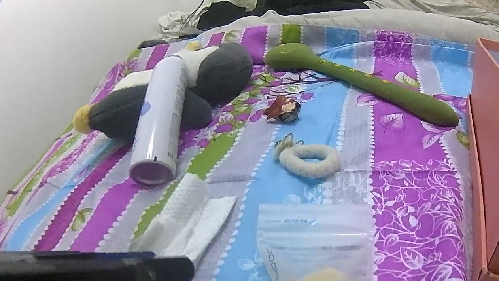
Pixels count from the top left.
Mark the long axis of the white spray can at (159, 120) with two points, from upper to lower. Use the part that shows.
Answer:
(176, 55) and (150, 187)
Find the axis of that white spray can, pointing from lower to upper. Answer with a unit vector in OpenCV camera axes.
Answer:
(-0.05, -0.78, 0.62)
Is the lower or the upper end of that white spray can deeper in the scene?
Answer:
Upper
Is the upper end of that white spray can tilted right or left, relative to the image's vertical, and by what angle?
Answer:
Right by 11°
